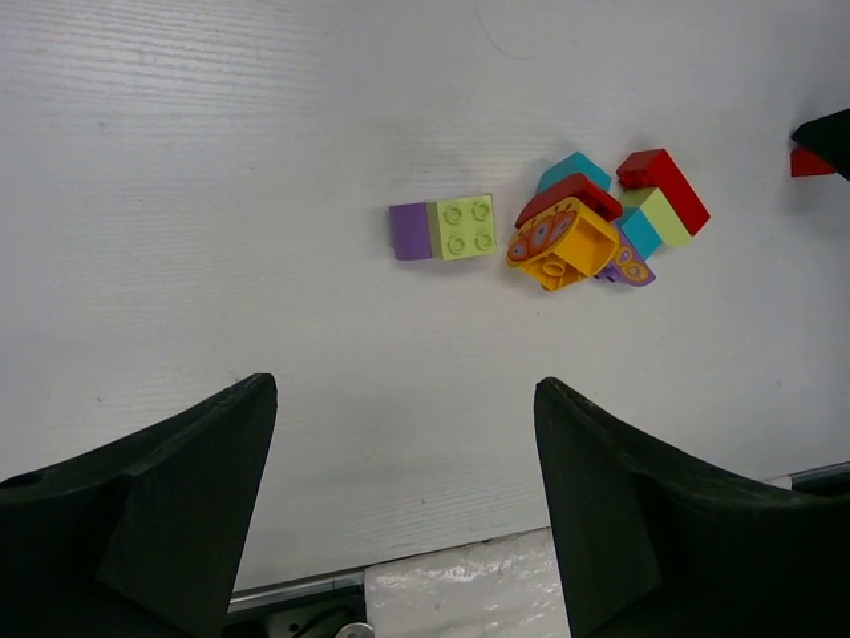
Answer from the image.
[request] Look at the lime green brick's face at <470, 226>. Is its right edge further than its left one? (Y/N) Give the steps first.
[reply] Normal (right, down, forward): x=0.32, y=0.18, z=-0.93
Result: Y
